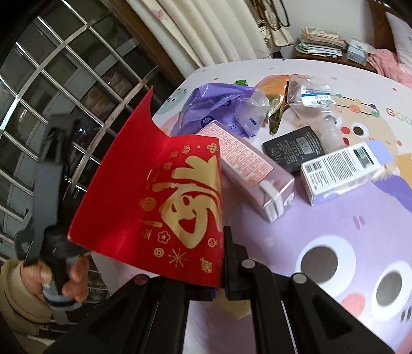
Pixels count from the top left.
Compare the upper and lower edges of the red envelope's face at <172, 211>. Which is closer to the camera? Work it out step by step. Normal (right, down, forward): (-0.06, -0.62, -0.78)
Result: lower
